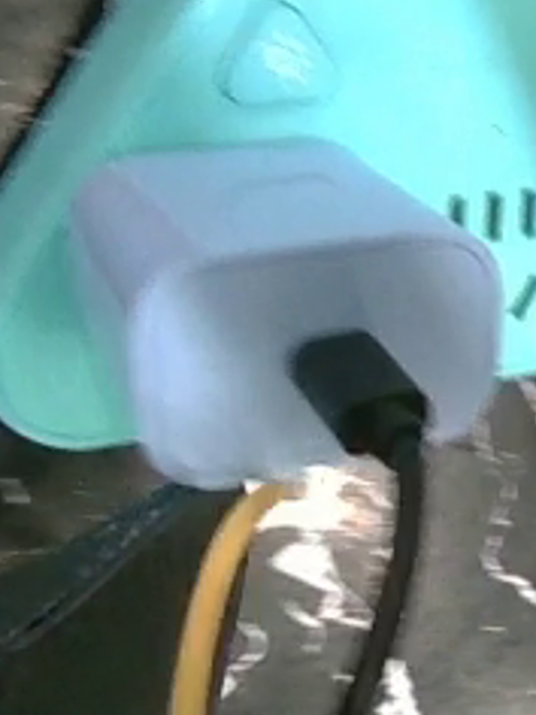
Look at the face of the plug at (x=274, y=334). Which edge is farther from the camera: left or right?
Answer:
right
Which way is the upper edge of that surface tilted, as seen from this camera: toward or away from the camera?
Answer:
toward
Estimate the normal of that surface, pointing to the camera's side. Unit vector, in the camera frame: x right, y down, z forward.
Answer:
(0.29, 0.23, -0.93)
